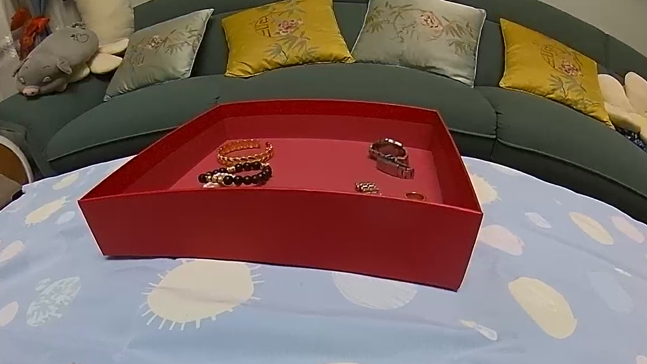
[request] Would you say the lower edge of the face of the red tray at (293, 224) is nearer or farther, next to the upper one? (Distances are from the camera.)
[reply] farther
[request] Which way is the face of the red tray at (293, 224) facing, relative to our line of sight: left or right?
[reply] left
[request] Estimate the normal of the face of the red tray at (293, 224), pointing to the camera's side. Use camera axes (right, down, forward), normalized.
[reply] [-0.19, 0.42, -0.89]
